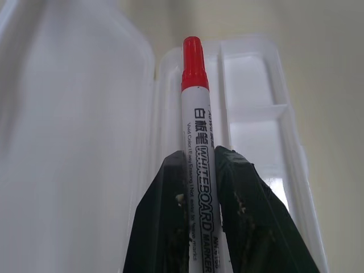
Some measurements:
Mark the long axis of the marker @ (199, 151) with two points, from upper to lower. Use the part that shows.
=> (190, 37) and (208, 272)
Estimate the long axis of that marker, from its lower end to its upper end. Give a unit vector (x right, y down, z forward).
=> (-0.04, -0.91, 0.41)
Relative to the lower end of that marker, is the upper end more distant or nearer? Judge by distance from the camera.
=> More distant.
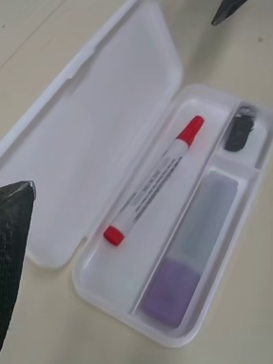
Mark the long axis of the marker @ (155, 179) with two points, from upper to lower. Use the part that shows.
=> (201, 117) and (109, 241)
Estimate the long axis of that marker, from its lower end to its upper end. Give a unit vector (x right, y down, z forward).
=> (0.56, -0.73, 0.39)
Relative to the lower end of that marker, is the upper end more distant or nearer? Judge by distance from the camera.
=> More distant.
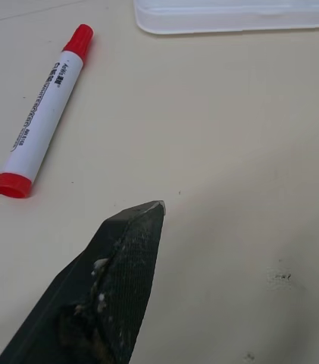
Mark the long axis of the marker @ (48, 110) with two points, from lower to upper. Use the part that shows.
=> (8, 196) and (88, 25)
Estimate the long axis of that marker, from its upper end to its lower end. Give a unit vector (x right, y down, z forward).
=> (-0.14, 0.86, -0.49)
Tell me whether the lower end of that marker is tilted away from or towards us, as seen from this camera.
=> Towards us.
